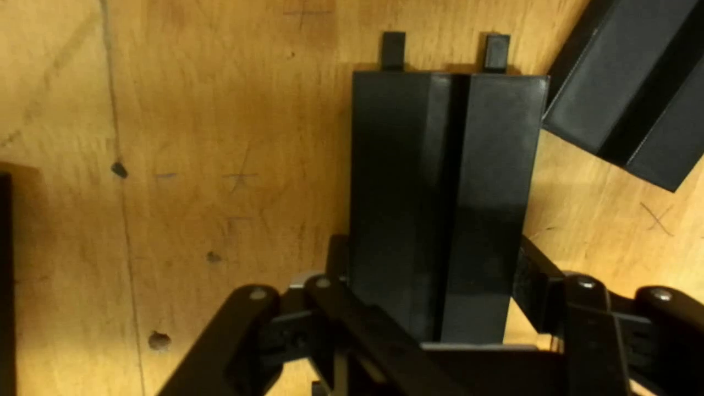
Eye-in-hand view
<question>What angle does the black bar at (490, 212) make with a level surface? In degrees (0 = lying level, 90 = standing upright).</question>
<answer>0 degrees</answer>
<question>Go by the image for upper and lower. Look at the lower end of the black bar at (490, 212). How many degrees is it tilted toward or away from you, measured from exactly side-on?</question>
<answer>Away by 23 degrees</answer>
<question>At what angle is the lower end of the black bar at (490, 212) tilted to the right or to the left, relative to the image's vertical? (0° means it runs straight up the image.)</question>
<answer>Left by 8 degrees</answer>
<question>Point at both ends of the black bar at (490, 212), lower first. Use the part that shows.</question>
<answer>(471, 348) and (509, 74)</answer>
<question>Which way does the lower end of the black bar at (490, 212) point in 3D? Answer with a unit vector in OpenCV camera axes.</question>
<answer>x=-0.01, y=0.94, z=0.34</answer>
